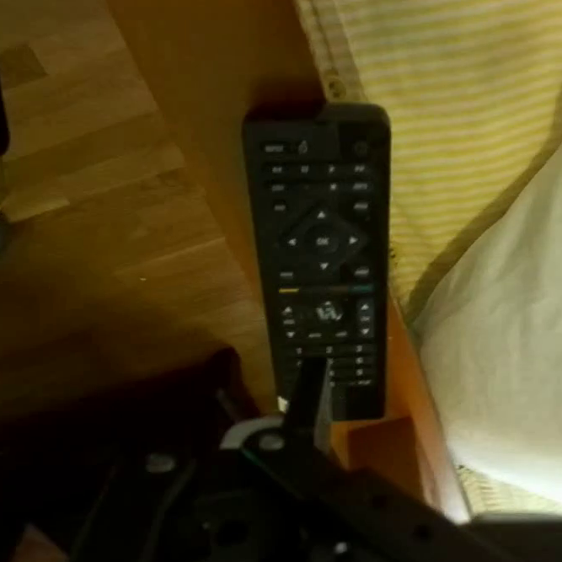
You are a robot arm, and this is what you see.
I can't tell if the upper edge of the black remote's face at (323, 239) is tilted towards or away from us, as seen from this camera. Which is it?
Towards
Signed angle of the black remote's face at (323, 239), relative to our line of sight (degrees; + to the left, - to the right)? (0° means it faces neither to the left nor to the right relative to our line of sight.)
2
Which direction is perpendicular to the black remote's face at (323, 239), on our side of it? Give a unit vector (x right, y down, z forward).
x=-0.08, y=0.59, z=-0.80
